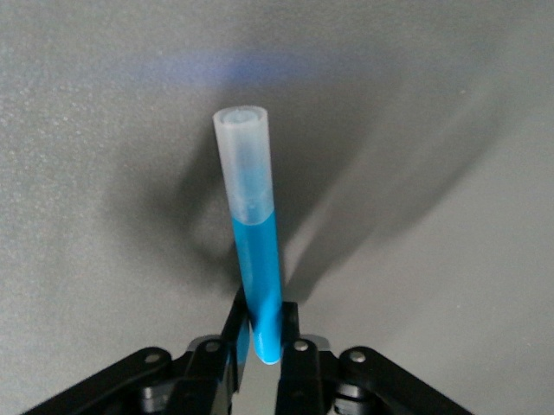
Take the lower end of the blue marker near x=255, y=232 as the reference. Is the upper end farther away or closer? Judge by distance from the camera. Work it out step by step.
Ends: upper x=240, y=106; lower x=271, y=363
Axis, lower to upper (right, down, forward): (-0.06, -0.82, -0.58)
Result: Closer.

